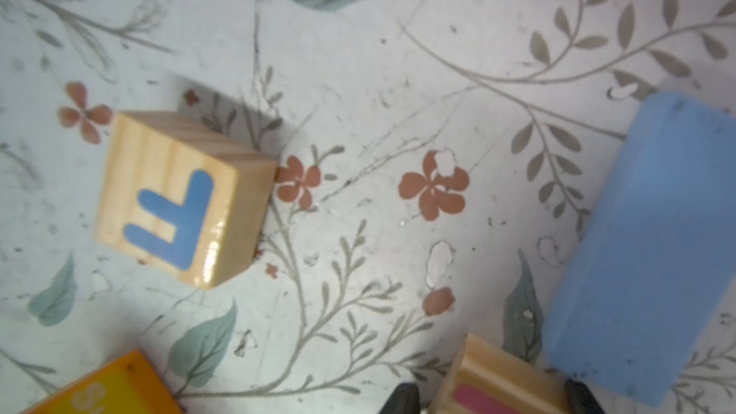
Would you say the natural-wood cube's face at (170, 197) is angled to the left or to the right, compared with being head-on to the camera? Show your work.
Normal (right, down, forward): x=-0.40, y=0.22, z=-0.89
Result: Left
